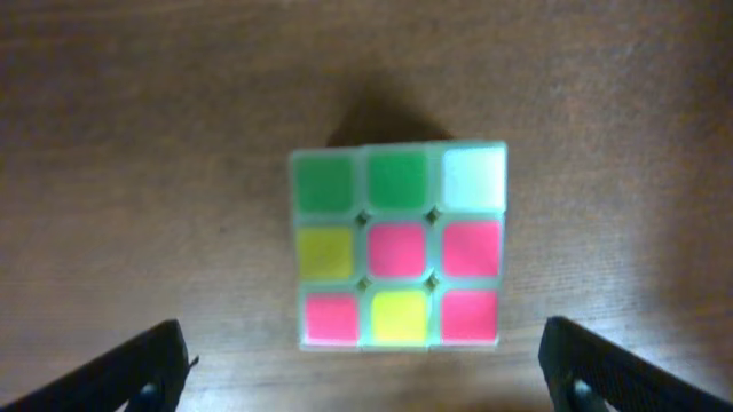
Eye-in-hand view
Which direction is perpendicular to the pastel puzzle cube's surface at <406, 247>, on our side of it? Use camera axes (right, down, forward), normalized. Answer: [-0.10, 0.13, -0.99]
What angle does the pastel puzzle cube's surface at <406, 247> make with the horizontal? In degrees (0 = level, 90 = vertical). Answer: 2 degrees.
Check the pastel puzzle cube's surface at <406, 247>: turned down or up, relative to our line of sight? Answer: Down.
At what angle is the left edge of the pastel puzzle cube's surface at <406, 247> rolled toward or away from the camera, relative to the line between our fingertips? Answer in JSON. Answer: {"direction": "away", "degrees": 5}
